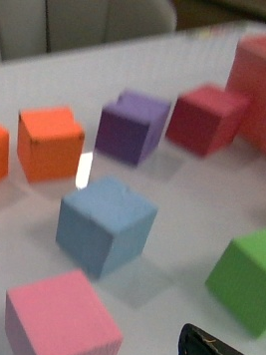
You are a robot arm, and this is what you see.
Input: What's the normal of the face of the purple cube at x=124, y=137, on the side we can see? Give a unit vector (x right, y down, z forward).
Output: x=-0.40, y=0.46, z=-0.80
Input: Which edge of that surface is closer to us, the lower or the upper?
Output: upper
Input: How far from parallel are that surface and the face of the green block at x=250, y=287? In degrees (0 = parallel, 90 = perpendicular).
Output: 26 degrees
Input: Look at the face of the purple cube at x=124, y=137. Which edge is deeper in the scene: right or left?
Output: left
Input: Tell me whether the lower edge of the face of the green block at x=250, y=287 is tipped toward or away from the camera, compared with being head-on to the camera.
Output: away
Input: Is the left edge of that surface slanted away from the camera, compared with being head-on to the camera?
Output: yep
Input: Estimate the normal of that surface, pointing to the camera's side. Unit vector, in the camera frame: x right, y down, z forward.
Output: x=-0.75, y=0.25, z=-0.61
